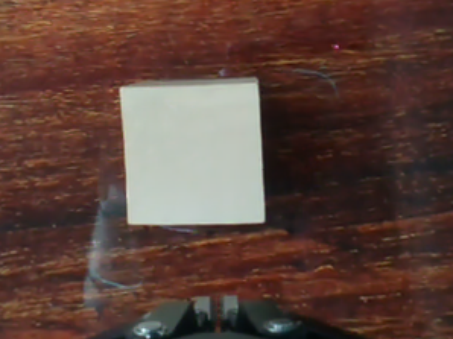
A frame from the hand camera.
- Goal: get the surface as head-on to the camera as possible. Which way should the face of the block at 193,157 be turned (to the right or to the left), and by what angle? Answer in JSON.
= {"turn": "right", "degrees": 5}
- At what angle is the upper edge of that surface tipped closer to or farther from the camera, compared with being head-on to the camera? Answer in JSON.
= {"direction": "closer", "degrees": 8}
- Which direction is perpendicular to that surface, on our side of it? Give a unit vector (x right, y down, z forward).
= (-0.04, 0.16, -0.99)
